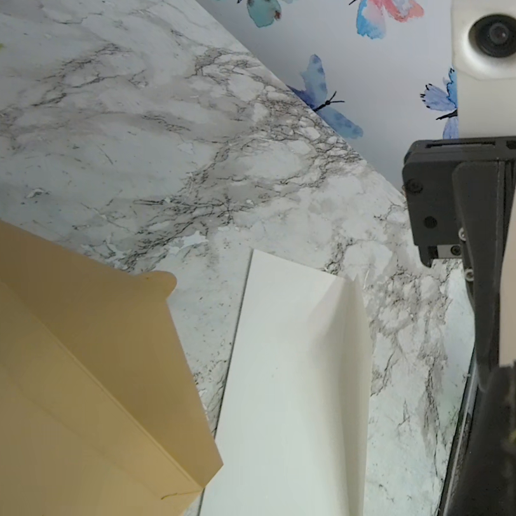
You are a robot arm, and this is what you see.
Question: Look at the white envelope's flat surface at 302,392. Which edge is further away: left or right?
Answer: Right

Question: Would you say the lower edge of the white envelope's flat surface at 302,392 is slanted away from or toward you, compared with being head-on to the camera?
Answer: Toward

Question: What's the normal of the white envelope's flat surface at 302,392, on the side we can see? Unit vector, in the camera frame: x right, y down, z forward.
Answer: [0.43, -0.55, -0.72]

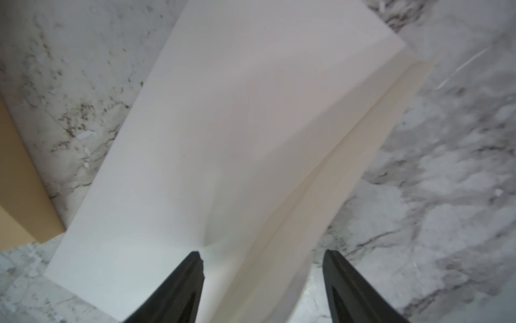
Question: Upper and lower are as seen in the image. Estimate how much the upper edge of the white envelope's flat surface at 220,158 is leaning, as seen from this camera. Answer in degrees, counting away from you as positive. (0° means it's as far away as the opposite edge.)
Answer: -9

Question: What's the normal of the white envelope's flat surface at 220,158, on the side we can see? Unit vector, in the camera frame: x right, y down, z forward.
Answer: [-0.02, 0.17, -0.98]

